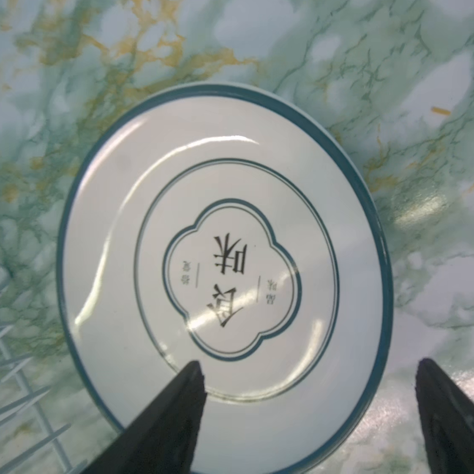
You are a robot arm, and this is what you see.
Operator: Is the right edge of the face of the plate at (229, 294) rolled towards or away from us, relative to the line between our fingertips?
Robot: towards
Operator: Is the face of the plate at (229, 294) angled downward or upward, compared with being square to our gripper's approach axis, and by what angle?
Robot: up by 25 degrees
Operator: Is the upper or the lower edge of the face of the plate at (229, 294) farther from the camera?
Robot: lower
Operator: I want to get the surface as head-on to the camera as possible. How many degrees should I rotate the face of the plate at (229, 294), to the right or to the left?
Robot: turn it right by 30 degrees
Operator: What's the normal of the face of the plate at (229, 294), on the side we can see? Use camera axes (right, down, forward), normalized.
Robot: (-0.48, 0.10, -0.87)
